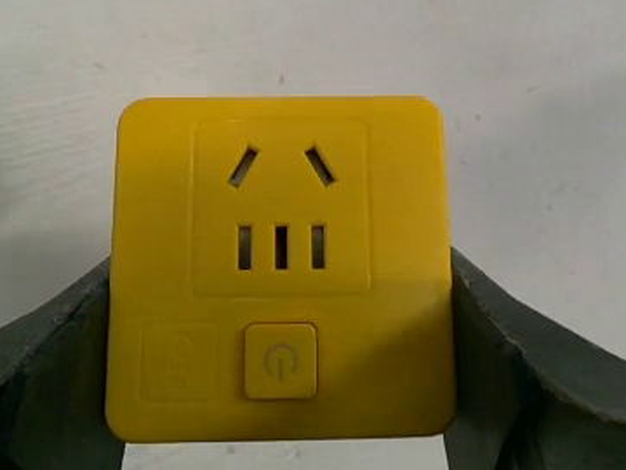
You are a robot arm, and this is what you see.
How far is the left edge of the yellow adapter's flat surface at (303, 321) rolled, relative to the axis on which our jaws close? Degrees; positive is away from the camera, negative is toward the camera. -2
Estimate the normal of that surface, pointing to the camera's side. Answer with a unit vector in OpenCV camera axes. x=0.03, y=-0.09, z=-1.00
